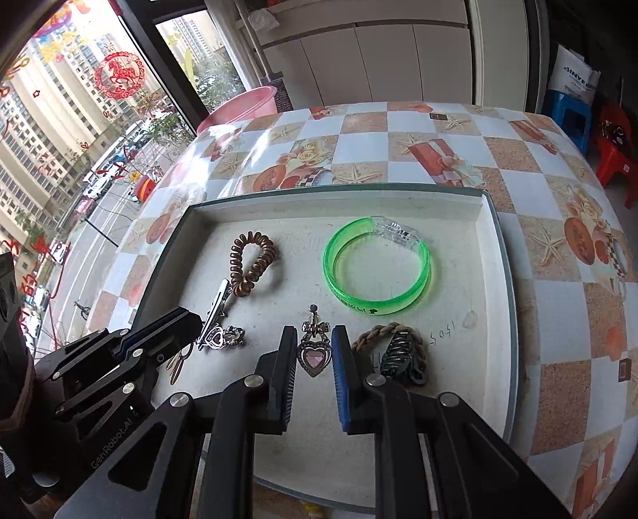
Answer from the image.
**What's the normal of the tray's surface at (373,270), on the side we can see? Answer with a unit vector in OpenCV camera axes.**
x=-0.26, y=-0.52, z=-0.81

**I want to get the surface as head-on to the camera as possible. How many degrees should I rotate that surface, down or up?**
turn it down by 29°

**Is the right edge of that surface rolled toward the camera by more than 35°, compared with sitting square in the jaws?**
nope

